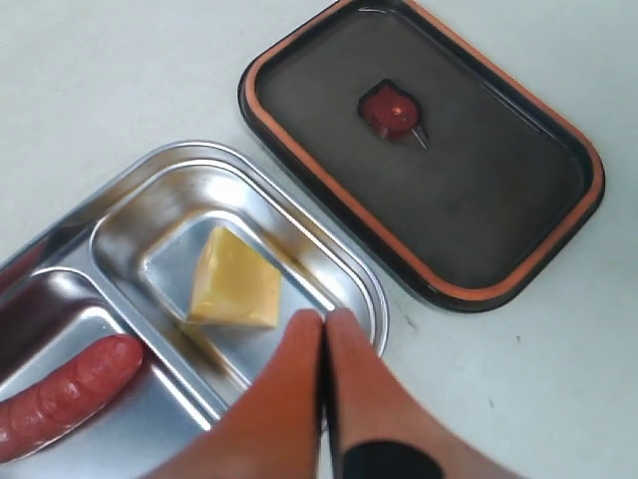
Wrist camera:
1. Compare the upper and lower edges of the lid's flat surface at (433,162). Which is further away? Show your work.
Normal (right, down, forward): x=0.03, y=-0.34, z=-0.94
Result: The upper edge
